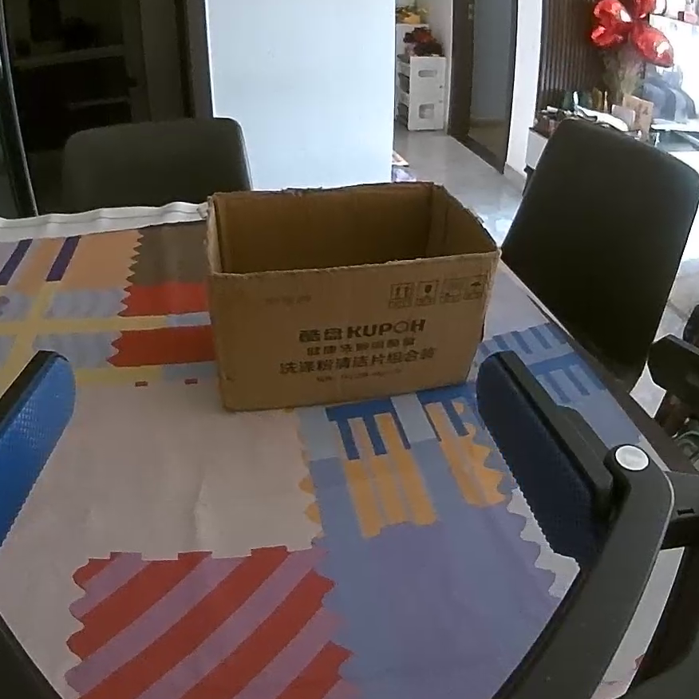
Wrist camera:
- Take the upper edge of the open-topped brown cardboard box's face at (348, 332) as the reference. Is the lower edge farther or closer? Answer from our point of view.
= Farther.
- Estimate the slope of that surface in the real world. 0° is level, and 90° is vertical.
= 89°.
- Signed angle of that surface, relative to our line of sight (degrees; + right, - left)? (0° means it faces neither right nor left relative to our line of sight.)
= 15
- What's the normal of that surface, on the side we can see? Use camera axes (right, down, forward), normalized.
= (0.19, 0.67, -0.71)
